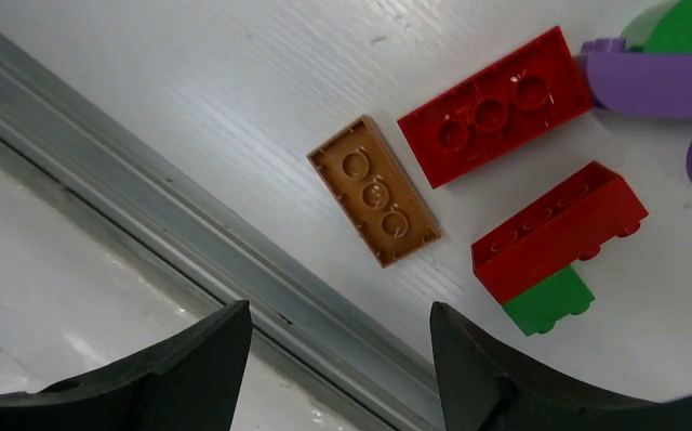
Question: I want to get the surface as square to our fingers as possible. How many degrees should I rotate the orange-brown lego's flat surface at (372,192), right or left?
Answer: Turn it 10 degrees right

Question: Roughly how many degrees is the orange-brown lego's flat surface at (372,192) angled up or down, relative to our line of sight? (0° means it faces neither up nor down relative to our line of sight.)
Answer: 13 degrees down

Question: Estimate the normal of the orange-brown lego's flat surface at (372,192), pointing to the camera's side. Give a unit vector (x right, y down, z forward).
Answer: [-0.19, 0.27, -0.94]

